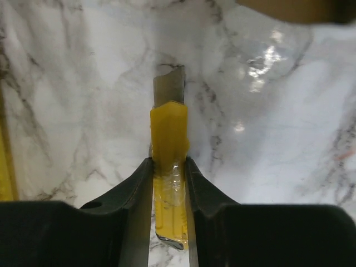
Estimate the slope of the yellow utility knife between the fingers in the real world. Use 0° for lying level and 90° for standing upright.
11 deg
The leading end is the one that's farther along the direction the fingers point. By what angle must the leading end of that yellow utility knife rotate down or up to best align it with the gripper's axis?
turn it 62 deg down
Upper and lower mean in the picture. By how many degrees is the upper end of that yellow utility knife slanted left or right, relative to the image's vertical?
0 deg
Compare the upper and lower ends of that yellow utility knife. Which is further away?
the lower end
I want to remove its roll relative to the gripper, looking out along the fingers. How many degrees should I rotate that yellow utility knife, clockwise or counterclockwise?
turn it 1 deg counterclockwise
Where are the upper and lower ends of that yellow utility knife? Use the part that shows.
(x=169, y=66) and (x=169, y=250)
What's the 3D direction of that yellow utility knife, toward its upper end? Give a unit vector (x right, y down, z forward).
[0.02, -0.93, -0.37]
